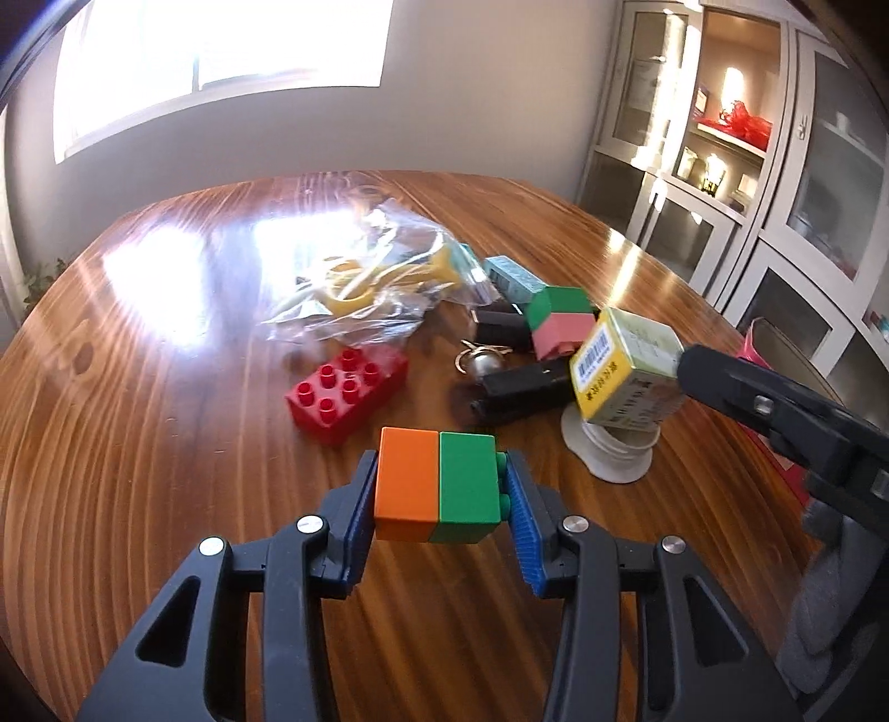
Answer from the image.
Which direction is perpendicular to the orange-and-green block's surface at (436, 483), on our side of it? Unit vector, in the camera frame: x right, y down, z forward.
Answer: [0.15, -0.67, -0.72]
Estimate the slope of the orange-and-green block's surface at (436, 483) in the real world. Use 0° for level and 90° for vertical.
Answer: 5 degrees
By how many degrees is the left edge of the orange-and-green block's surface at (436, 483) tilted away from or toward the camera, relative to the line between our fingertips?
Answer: 7 degrees toward the camera
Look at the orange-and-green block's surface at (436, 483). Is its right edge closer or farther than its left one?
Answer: Farther
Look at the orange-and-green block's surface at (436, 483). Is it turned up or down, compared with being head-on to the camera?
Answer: Up
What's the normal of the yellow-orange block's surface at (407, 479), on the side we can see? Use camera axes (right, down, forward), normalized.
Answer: [0.12, -0.68, -0.72]
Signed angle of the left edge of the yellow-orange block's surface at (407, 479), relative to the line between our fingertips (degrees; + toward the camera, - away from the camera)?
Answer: 5
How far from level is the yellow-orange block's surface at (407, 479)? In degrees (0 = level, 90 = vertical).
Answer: 4 degrees
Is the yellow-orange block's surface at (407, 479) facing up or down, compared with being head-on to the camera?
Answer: Up
